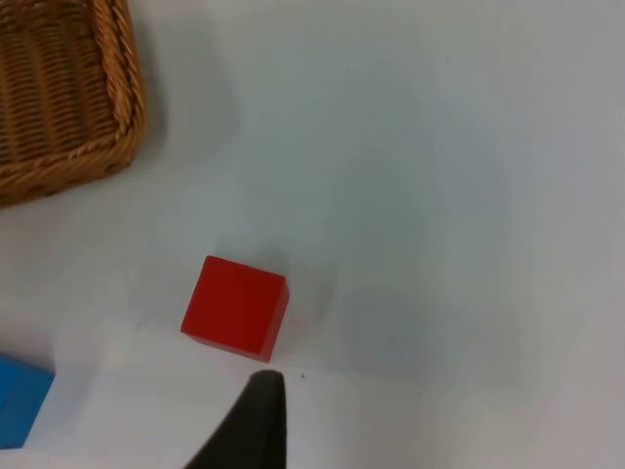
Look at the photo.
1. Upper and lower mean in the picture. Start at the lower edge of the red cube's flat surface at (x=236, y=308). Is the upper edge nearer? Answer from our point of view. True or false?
False
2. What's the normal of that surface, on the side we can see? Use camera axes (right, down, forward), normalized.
[-0.02, -0.33, -0.95]
